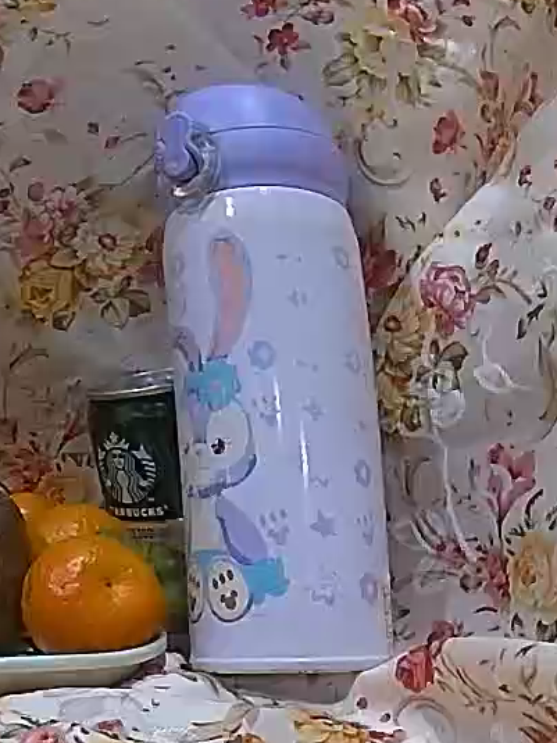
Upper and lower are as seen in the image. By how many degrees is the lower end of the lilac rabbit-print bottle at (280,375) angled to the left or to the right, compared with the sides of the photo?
To the right by 5°.
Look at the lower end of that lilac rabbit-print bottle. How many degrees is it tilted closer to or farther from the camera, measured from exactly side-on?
Closer to the camera by 15°.
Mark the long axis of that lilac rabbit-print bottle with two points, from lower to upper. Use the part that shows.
(299,671) and (243,84)
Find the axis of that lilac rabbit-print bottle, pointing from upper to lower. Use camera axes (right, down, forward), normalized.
x=0.07, y=0.97, z=-0.24
